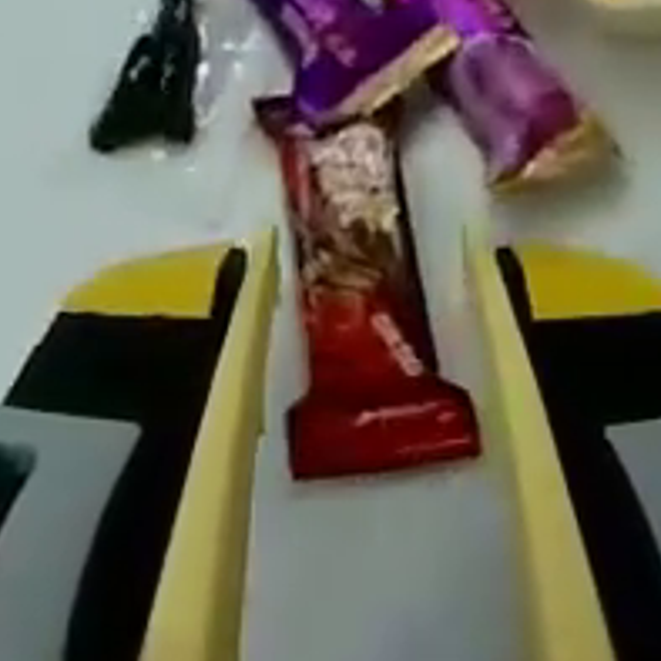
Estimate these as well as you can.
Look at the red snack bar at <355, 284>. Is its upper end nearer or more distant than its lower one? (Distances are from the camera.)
more distant
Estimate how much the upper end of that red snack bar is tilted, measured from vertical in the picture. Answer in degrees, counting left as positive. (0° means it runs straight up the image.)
9
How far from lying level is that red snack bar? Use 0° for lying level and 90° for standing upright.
4°
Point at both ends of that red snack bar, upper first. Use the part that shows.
<328, 92> and <385, 472>
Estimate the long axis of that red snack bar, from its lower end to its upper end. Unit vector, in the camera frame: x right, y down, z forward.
x=-0.12, y=-0.97, z=0.19
